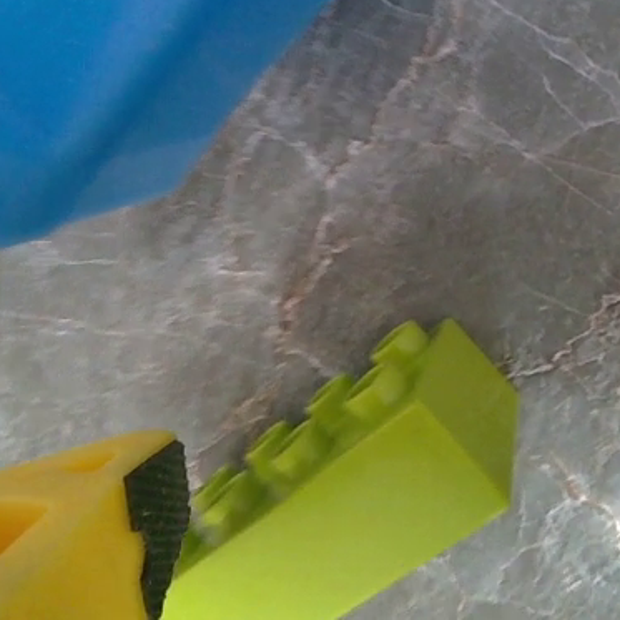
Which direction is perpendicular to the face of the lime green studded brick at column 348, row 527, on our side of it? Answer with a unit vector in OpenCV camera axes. x=-0.36, y=0.32, z=-0.88
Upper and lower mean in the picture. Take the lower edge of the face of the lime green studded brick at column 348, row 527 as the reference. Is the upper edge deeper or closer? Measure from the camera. closer
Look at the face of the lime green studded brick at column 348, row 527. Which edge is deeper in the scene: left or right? the left edge
